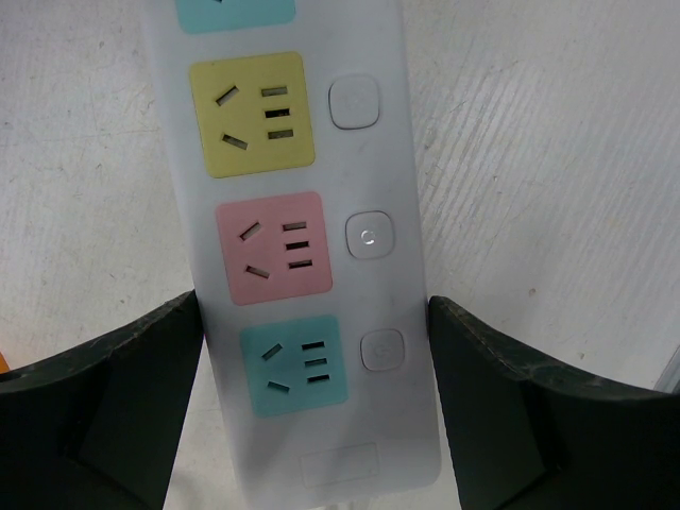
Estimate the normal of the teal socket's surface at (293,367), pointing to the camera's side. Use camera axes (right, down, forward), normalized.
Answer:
[0.10, 0.19, -0.98]
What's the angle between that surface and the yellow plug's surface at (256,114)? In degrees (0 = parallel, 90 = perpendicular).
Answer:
2 degrees
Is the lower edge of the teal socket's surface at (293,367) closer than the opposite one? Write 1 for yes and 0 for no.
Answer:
0
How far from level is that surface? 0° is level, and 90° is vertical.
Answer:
7 degrees
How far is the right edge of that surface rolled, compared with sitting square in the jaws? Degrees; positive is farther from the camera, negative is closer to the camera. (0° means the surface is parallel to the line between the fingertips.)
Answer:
5
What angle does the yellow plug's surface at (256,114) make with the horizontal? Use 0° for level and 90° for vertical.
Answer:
5 degrees
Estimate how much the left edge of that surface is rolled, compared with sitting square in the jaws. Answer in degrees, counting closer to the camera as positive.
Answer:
4
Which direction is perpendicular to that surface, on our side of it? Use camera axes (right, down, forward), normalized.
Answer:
[0.07, 0.20, -0.98]
